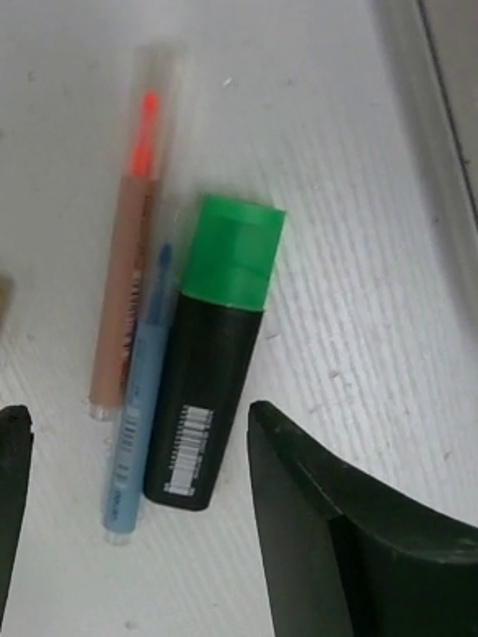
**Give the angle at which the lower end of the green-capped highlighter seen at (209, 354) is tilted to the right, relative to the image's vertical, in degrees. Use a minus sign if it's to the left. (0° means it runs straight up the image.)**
-14

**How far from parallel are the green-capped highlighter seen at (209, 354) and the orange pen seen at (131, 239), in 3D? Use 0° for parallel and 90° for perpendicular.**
4 degrees.

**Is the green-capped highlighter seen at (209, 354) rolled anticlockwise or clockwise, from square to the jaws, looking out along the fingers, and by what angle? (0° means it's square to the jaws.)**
15 degrees clockwise.

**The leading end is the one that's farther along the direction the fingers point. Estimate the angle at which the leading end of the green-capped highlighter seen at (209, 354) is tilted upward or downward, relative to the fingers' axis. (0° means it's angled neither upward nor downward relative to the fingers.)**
55 degrees upward.

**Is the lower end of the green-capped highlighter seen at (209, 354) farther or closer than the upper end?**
Farther.

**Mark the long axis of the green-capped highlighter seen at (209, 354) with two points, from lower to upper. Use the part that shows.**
(172, 506) and (246, 202)

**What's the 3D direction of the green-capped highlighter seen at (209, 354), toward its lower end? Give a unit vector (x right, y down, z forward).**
(-0.23, 0.95, 0.20)

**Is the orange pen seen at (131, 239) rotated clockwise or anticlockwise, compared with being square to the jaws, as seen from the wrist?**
Clockwise.

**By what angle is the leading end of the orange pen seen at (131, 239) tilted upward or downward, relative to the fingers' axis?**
51 degrees upward.

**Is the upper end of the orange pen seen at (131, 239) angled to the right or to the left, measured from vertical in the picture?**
To the right.

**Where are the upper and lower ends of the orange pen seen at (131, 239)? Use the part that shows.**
(164, 45) and (100, 419)

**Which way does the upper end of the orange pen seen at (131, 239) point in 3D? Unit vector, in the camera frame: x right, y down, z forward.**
(0.20, -0.97, -0.15)

